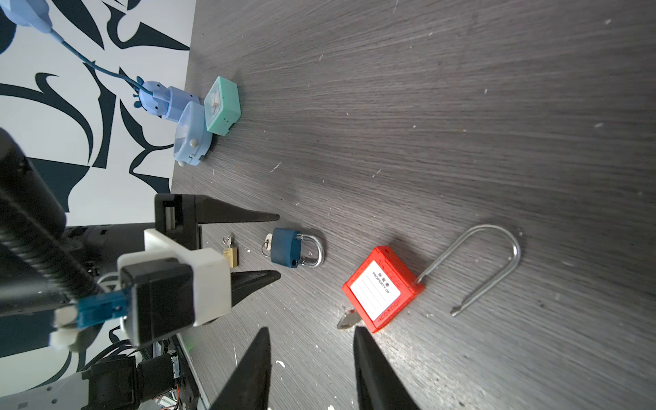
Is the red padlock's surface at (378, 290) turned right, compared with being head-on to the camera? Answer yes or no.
no
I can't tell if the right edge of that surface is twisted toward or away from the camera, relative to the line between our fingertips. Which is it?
toward
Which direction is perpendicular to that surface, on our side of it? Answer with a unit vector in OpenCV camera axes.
[-0.63, -0.08, -0.77]
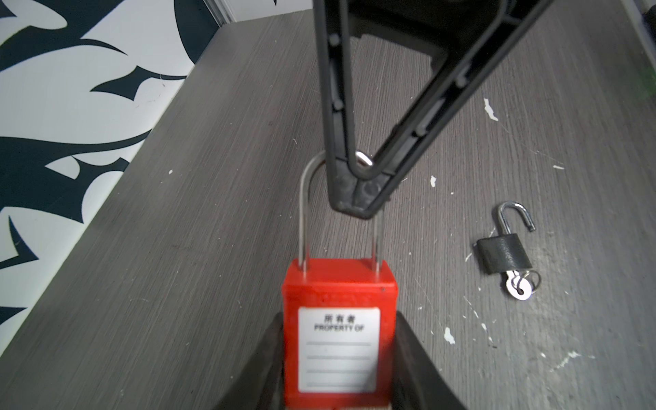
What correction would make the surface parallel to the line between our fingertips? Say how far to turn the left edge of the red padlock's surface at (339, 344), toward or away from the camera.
0 degrees
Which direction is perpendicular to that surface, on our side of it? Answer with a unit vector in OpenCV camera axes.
[-0.02, 0.04, -1.00]
